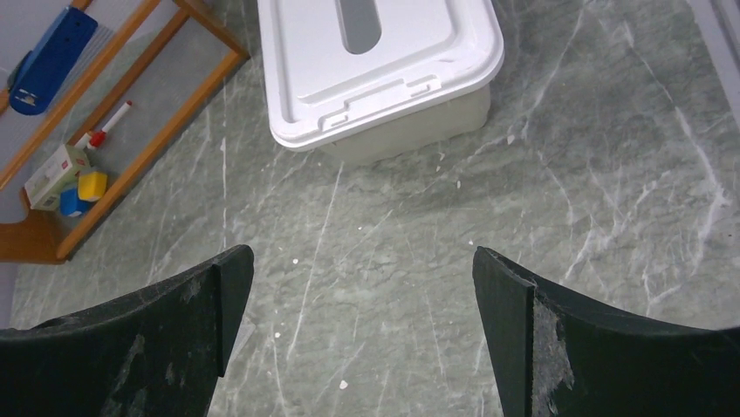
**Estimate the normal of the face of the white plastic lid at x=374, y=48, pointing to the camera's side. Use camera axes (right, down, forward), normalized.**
(-0.37, -0.20, -0.91)

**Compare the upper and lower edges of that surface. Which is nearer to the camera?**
The lower edge.

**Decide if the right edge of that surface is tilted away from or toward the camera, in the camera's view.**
Toward the camera.

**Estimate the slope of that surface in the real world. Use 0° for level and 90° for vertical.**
0°.

